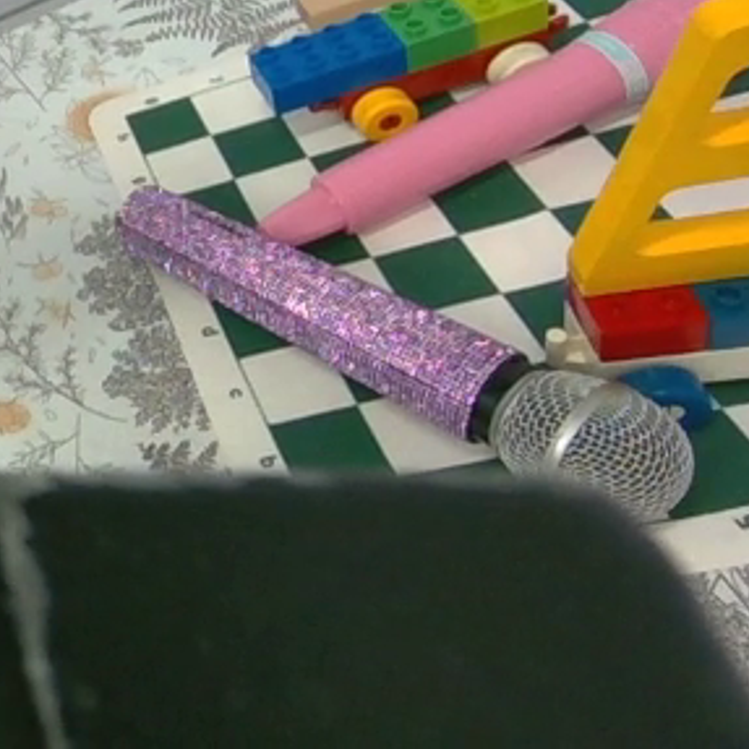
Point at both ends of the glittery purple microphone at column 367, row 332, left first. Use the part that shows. column 122, row 208 and column 684, row 492
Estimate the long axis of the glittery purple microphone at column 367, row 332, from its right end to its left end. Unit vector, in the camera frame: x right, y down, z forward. (-0.78, -0.45, 0.44)
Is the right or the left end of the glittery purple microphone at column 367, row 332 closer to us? the right end
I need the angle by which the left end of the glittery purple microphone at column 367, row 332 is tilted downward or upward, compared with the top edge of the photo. upward by 27°
